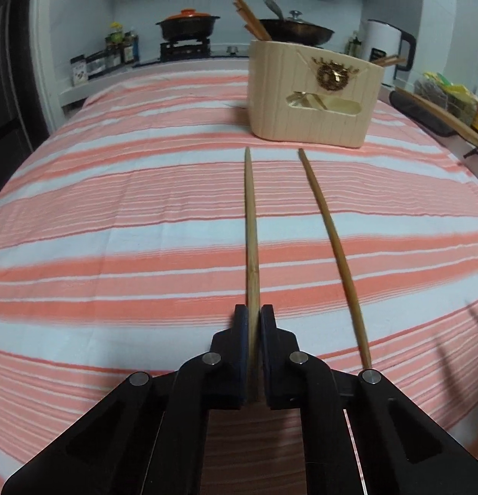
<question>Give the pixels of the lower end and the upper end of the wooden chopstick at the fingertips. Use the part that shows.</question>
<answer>column 255, row 401 and column 248, row 147</answer>
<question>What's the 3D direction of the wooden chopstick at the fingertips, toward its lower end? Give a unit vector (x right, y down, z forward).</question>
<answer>(-0.01, 0.78, -0.63)</answer>
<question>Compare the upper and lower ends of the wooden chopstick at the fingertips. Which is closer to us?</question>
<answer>The lower end</answer>
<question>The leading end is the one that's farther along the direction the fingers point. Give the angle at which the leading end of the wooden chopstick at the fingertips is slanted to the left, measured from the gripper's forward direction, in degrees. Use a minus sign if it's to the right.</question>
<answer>1</answer>
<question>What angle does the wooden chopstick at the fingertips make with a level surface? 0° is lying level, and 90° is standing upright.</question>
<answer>1°</answer>
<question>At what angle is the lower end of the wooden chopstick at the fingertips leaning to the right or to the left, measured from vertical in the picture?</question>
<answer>To the right by 2°</answer>
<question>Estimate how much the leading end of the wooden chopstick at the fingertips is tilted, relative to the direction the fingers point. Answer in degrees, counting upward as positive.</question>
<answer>37</answer>
